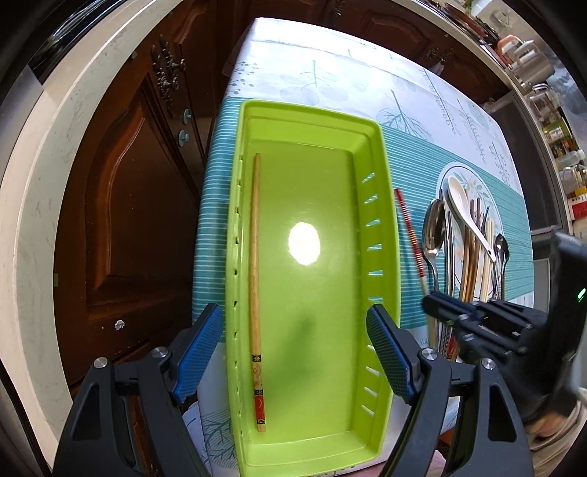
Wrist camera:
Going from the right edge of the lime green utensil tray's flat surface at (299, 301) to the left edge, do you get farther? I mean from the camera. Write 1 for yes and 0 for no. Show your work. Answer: Normal (right, down, forward): (0.22, -0.17, -0.96)
Result: 0
